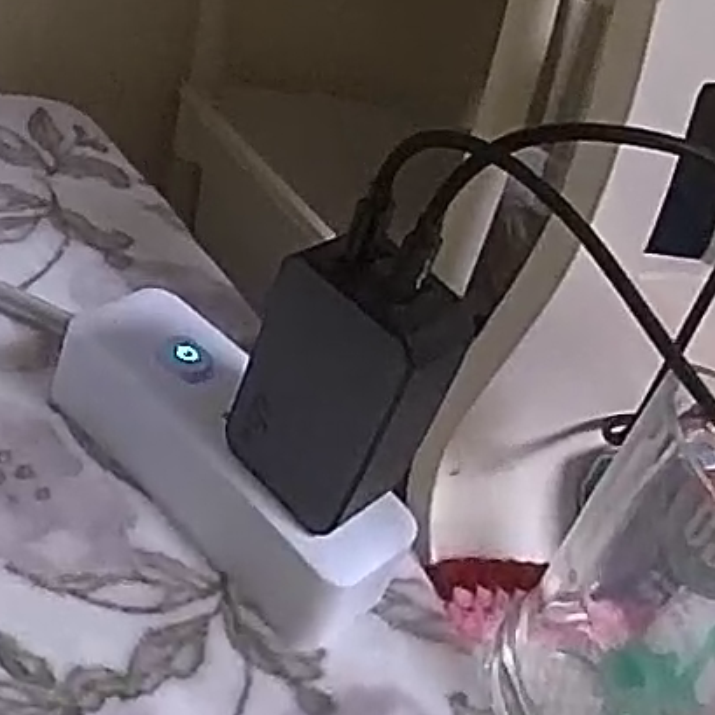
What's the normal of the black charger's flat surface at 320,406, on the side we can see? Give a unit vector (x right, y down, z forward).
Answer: x=-0.52, y=0.32, z=-0.79
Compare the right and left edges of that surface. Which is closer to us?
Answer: the right edge
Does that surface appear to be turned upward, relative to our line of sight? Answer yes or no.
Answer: no
